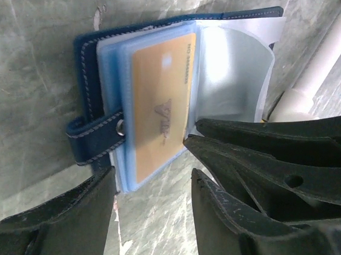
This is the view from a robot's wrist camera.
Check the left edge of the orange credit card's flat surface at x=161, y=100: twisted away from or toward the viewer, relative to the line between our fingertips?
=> Toward
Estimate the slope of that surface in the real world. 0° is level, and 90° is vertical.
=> 9°
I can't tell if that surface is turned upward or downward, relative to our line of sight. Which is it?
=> Down
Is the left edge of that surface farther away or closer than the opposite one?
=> Closer
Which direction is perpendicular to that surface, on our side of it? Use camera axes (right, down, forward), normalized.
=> [0.77, 0.35, -0.53]
